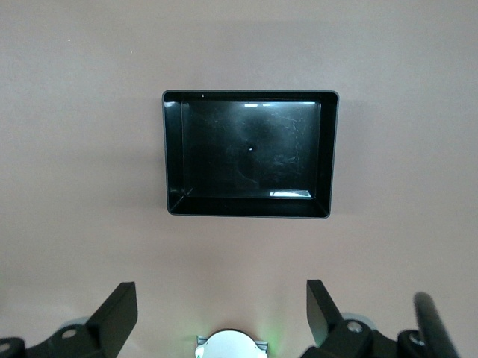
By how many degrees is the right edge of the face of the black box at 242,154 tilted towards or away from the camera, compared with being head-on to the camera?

4 deg towards

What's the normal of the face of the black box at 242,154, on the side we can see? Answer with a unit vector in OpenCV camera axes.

(-0.07, 0.21, -0.97)

